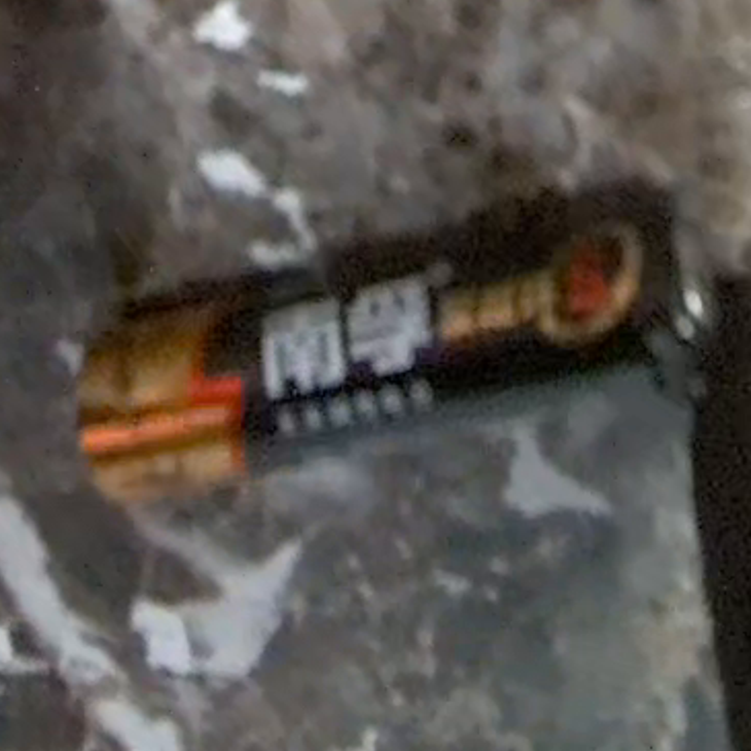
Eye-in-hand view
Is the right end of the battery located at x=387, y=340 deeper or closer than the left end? closer
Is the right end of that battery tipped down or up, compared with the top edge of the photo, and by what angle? 15 degrees up
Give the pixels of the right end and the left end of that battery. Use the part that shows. x=693, y=260 and x=77, y=421
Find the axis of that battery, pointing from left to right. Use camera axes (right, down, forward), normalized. [0.92, -0.21, -0.32]
